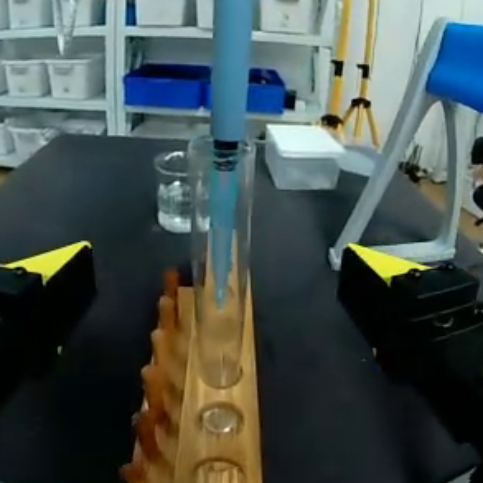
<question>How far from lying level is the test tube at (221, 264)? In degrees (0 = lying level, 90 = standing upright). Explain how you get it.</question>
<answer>Ends: upper (222, 137); lower (219, 388)
Axis, lower to upper (right, down, forward): x=0.03, y=-0.83, z=-0.55
Up: x=0.07, y=-0.80, z=-0.59
Result: 87°.</answer>
